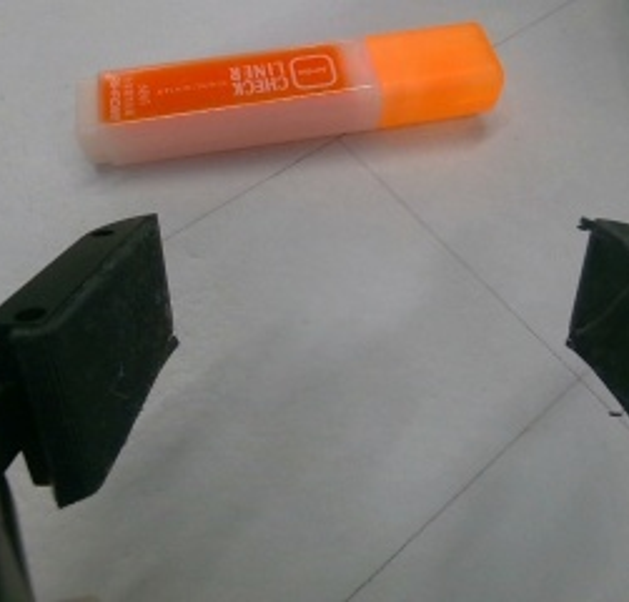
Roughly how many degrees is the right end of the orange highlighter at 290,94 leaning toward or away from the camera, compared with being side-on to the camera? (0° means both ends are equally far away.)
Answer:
6° away from the camera
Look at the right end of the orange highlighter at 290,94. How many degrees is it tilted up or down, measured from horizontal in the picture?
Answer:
8° up
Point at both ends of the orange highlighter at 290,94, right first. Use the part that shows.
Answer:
502,64 and 75,127
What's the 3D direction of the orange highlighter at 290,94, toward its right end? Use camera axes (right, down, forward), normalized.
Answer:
[0.98, -0.19, 0.07]
